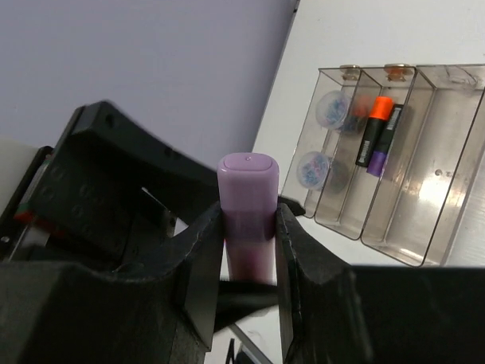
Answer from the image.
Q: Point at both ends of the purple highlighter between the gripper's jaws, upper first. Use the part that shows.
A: <247, 152> and <252, 284>
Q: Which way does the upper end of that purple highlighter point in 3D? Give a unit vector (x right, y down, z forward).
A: (-0.04, -0.82, -0.57)
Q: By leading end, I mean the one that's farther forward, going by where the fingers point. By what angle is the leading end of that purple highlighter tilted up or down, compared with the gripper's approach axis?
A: Up by 73 degrees
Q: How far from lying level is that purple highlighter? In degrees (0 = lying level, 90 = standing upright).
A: 32 degrees
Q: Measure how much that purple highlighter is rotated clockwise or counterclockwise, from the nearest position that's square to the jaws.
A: 0 degrees
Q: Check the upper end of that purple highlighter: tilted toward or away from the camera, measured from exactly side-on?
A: Toward the camera
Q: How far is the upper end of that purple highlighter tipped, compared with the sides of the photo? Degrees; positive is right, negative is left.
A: -2
